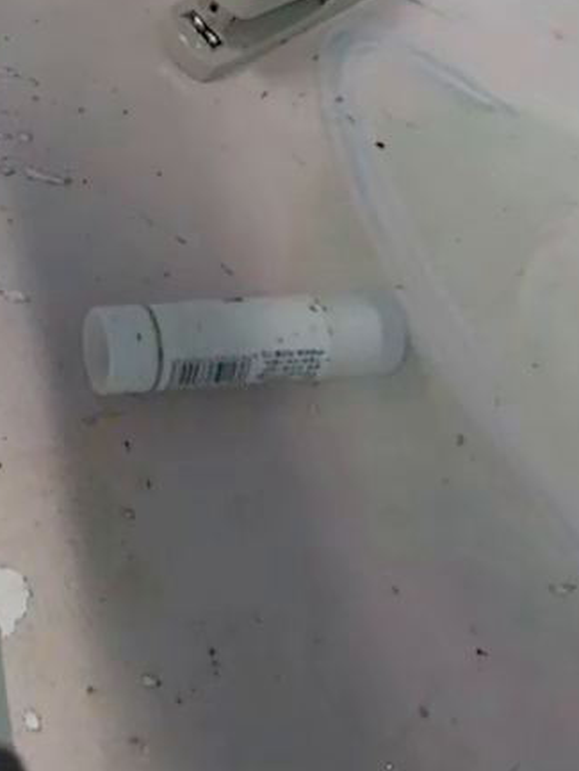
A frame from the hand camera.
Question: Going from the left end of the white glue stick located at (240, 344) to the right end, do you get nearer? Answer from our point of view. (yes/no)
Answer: No

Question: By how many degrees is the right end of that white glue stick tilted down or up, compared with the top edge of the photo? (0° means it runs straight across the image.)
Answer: Up by 3 degrees

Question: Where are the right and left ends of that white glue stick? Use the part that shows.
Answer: (409, 335) and (82, 352)

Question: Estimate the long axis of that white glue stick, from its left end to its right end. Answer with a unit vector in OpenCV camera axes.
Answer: x=0.88, y=-0.08, z=0.47

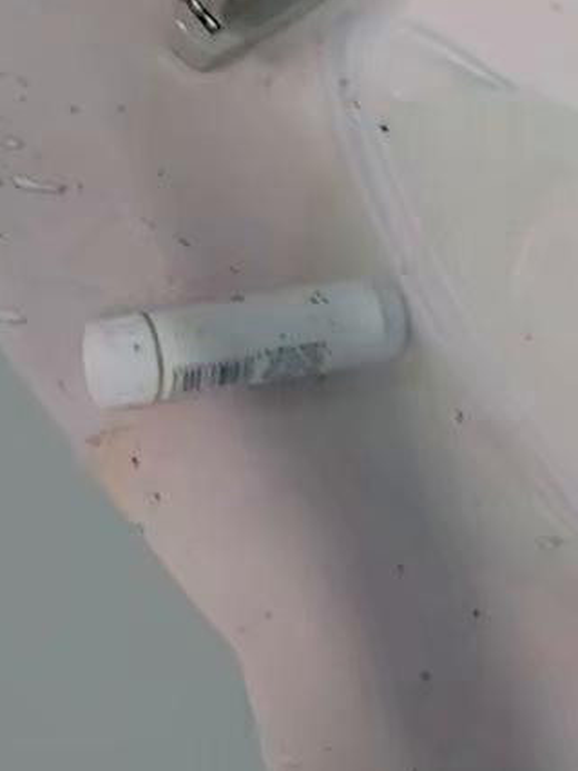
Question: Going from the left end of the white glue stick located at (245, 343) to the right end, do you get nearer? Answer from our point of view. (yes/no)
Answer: No

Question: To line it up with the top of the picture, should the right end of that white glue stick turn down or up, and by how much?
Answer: Turn it down by 10 degrees

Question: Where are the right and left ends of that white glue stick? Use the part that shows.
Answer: (409, 315) and (82, 372)

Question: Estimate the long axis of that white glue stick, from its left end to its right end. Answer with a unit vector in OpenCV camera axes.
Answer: x=0.89, y=-0.16, z=0.43

